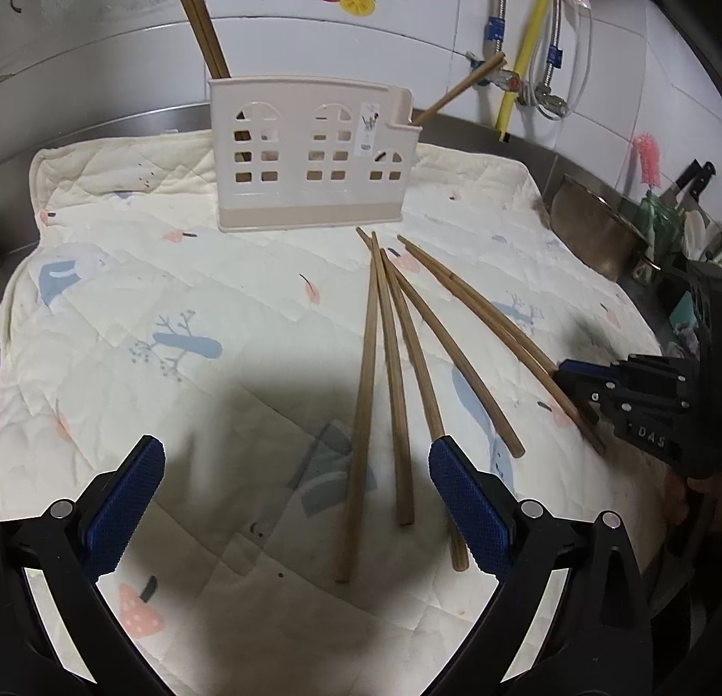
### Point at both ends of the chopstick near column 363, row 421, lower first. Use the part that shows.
column 341, row 582 and column 373, row 257

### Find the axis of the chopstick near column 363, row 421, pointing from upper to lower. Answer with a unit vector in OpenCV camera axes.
x=-0.06, y=0.74, z=-0.67

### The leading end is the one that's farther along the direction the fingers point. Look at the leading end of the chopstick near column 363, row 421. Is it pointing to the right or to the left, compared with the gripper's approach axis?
To the right

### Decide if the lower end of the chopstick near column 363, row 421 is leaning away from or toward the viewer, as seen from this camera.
Toward the viewer

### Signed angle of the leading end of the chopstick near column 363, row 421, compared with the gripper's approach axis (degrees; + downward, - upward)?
-33

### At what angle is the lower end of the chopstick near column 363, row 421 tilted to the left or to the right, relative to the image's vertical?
6° to the left

